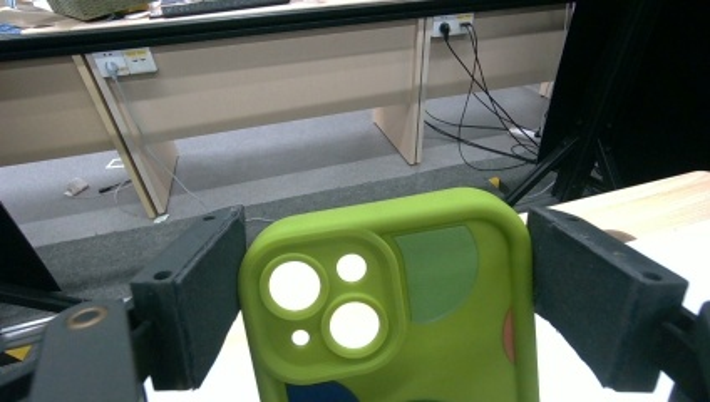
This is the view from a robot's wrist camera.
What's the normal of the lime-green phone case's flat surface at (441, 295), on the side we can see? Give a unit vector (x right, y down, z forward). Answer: x=0.04, y=0.14, z=-0.99
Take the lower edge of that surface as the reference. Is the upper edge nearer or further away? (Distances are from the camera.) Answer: nearer
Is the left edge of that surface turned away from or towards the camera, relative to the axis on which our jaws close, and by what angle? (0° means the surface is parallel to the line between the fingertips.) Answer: towards by 2°
